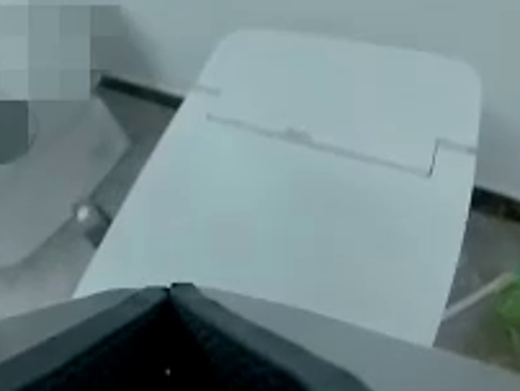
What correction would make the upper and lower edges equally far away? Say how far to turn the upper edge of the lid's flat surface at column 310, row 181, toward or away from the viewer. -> turn it toward the viewer by 28°
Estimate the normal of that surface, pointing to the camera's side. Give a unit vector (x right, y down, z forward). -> (-0.14, -0.43, -0.89)
